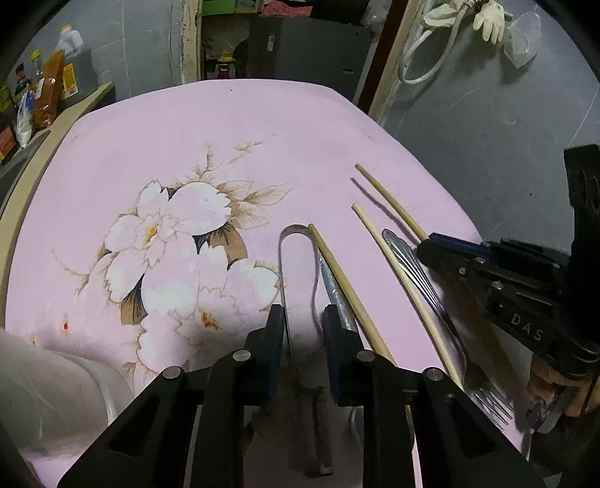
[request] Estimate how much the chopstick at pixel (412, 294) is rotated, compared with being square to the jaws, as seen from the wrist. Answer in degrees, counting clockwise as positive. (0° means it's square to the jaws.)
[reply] -31
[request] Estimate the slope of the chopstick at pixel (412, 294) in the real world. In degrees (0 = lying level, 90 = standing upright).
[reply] 1 deg.
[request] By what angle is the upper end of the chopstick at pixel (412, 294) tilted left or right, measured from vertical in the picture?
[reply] Left by 30 deg.
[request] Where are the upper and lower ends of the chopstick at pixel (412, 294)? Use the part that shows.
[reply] (354, 203) and (459, 389)
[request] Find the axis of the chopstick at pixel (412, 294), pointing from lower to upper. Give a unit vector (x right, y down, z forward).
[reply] x=-0.41, y=-0.80, z=0.45
